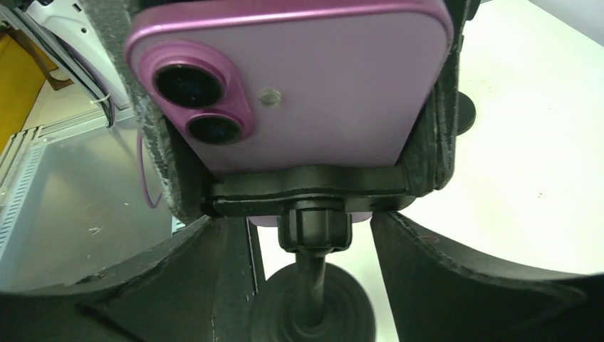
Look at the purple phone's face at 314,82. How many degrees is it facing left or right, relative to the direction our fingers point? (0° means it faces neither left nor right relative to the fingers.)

3° right.

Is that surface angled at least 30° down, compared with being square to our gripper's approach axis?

No.

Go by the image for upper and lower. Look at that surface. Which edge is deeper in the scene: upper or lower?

Lower.

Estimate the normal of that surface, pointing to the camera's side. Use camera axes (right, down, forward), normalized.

x=0.05, y=0.90, z=-0.44

